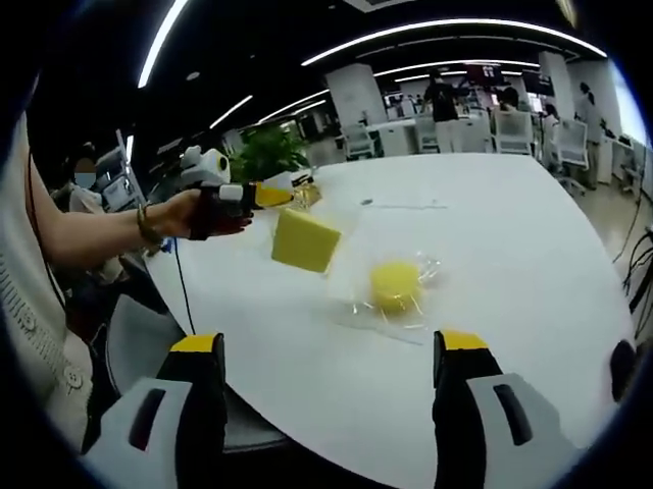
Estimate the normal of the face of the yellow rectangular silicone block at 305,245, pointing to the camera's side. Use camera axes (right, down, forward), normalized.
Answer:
(0.00, 0.21, -0.98)
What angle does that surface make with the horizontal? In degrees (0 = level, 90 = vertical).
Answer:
71°.
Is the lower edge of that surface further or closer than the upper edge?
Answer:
Further.
